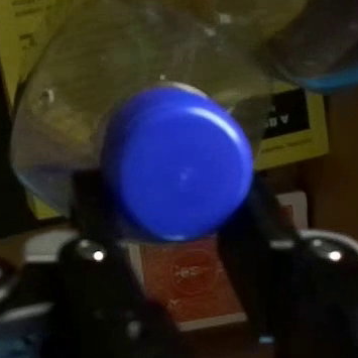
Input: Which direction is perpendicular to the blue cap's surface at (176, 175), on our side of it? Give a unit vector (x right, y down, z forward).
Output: [0.20, 0.21, -0.96]
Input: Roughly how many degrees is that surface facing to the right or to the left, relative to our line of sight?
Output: To the right by 12 deg.
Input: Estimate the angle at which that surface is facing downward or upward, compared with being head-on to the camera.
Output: Downward by 12 deg.
